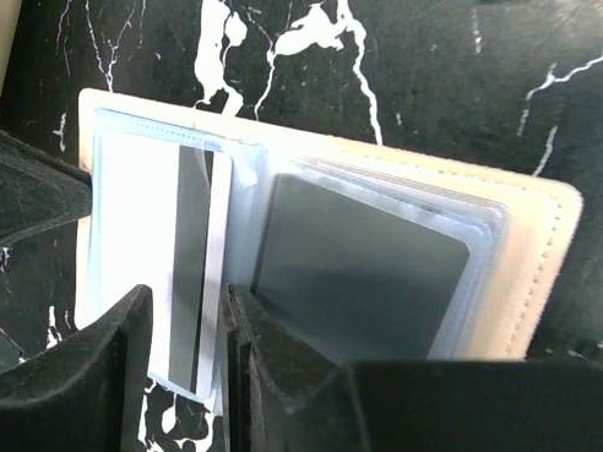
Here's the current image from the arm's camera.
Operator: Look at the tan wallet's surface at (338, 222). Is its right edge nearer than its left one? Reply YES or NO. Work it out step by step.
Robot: Normal (right, down, forward): (-0.43, 0.19, -0.88)
Result: YES
